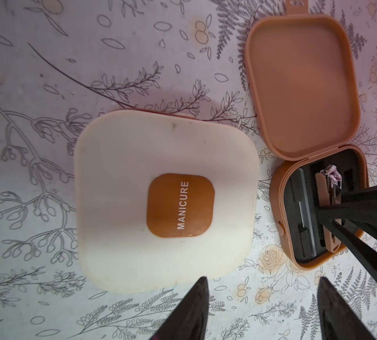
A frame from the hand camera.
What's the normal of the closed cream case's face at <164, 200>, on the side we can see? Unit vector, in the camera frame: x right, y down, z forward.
(0.05, 0.16, -0.99)

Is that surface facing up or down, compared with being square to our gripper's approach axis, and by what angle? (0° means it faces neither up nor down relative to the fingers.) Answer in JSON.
{"direction": "up", "degrees": 15}

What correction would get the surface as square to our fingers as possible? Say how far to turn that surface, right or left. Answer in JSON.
{"turn": "left", "degrees": 25}

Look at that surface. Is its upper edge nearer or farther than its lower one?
nearer

